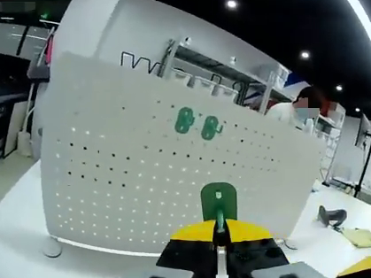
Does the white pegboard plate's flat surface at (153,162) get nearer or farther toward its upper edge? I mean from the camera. Nearer
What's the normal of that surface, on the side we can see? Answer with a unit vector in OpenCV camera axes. x=0.28, y=0.24, z=-0.93
